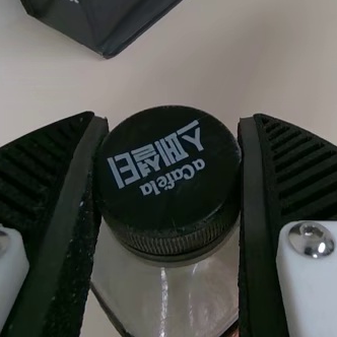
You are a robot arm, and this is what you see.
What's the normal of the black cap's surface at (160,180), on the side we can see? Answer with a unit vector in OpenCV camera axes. [-0.10, -0.44, -0.89]
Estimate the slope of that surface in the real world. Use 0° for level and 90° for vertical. 2°
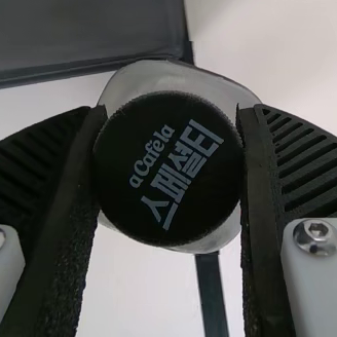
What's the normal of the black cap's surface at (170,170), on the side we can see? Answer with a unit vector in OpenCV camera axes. [-0.11, 0.24, -0.96]
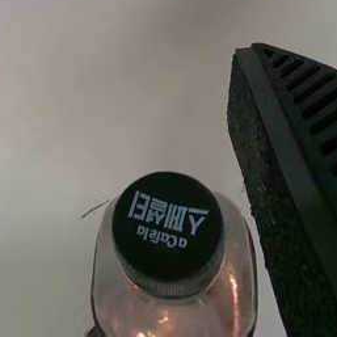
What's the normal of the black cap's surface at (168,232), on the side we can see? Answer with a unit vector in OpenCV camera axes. [-0.07, -0.40, -0.91]
